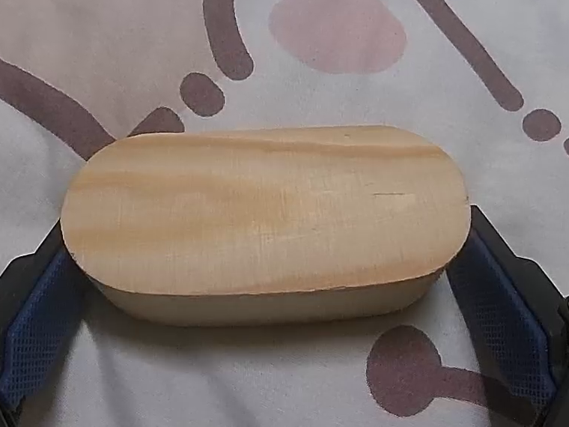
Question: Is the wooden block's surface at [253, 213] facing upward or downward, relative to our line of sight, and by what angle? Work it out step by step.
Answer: Normal (right, down, forward): x=0.00, y=-0.45, z=-0.89
Result: 27° upward

